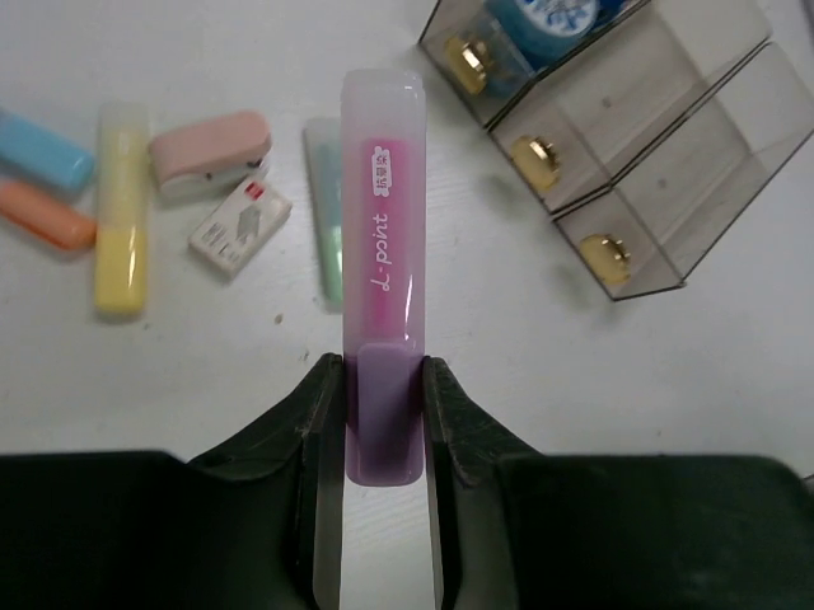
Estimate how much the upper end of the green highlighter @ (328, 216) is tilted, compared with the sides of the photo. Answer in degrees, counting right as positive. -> -4
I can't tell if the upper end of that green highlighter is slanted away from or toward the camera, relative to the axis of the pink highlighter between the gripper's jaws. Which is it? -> Away
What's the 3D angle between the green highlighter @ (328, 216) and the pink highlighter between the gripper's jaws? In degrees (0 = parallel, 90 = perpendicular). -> 11 degrees
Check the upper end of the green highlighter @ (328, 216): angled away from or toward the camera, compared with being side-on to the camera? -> Away
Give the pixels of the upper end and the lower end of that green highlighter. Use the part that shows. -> (321, 118) and (334, 308)
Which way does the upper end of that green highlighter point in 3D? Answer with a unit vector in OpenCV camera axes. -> [-0.09, -0.99, 0.15]
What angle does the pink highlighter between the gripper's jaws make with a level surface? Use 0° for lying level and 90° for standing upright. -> 10 degrees
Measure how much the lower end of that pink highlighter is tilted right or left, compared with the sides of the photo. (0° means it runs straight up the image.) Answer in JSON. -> {"direction": "none", "degrees": 0}
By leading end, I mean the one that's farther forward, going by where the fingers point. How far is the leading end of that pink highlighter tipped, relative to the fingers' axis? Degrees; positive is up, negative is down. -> 41
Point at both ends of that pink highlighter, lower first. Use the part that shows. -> (384, 485) and (385, 70)
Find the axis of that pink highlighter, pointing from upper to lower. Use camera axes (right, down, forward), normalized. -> [0.00, 1.00, 0.02]
